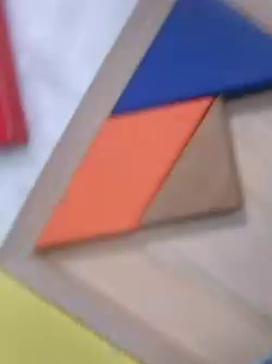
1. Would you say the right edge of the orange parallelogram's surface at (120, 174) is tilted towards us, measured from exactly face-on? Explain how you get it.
Normal (right, down, forward): (-0.45, -0.01, -0.89)
Result: Yes
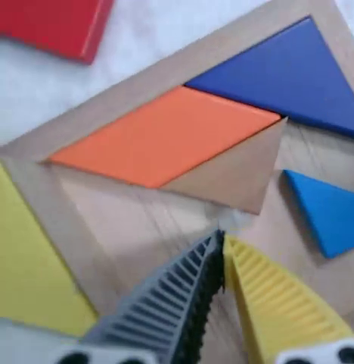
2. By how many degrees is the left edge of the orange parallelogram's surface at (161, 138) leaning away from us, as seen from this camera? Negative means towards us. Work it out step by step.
Normal (right, down, forward): (-0.11, 0.02, -0.99)
Result: 9
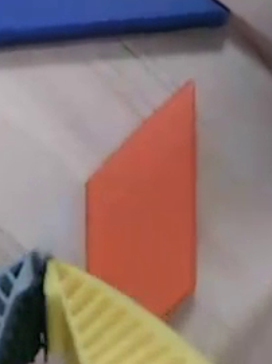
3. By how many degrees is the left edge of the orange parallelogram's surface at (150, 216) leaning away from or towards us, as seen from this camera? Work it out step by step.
Normal (right, down, forward): (0.00, -0.08, -1.00)
Result: Towards by 2°
